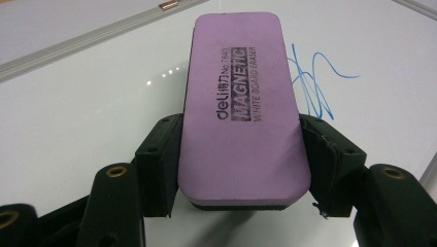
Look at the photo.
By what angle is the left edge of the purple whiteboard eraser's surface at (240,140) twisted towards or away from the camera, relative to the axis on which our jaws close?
1 degree towards.
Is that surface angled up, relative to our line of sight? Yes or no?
Yes.
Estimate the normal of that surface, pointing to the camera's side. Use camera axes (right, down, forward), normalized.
x=0.01, y=-0.44, z=-0.90
